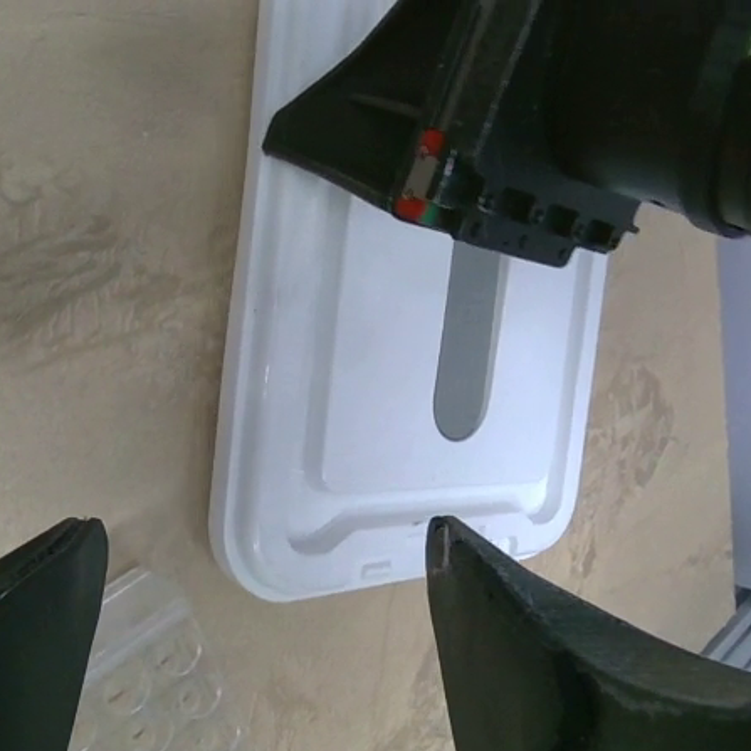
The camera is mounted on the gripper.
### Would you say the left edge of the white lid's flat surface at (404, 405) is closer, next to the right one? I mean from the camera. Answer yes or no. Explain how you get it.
Normal (right, down, forward): [0.66, 0.09, -0.75]
Result: yes

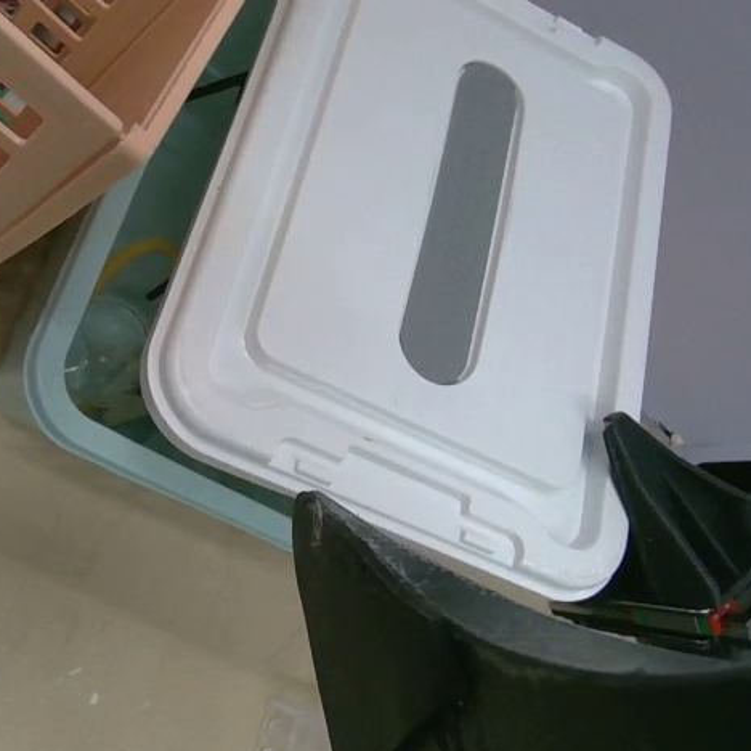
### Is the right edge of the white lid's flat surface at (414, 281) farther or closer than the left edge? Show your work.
Normal (right, down, forward): [0.55, -0.20, -0.81]
Result: farther

